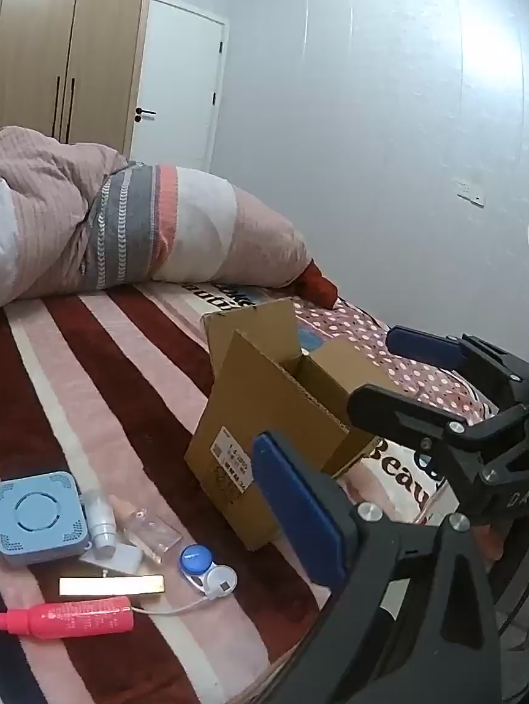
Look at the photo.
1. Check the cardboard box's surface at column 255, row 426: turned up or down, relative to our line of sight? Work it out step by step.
Normal (right, down, forward): [-0.65, 0.18, -0.74]
Result: Down
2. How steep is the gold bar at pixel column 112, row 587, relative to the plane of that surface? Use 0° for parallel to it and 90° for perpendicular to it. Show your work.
Ends: left column 59, row 586; right column 164, row 584
Axis, right to left (right, down, forward): [-0.85, -0.05, -0.53]
Other normal: [-0.65, 0.18, -0.74]
Result: 68°
